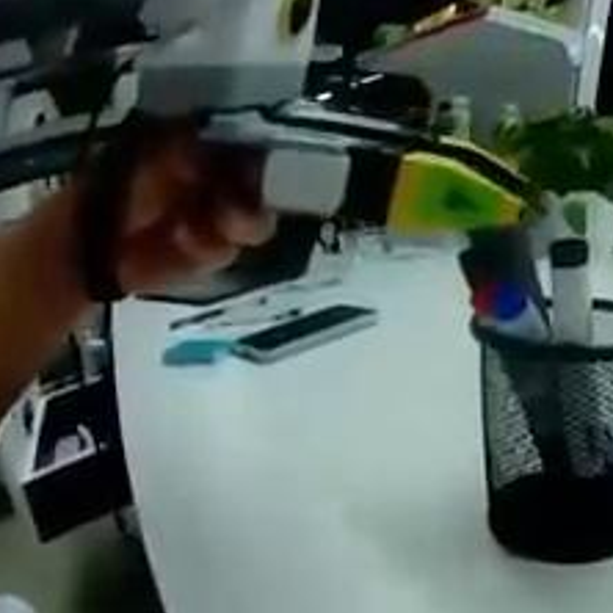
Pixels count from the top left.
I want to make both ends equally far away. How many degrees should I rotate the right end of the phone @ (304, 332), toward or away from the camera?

turn it toward the camera by 30°

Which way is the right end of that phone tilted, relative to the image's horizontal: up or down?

up

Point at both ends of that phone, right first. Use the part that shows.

(373, 310) and (237, 356)

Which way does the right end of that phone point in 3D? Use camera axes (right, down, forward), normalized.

(0.84, -0.20, 0.51)

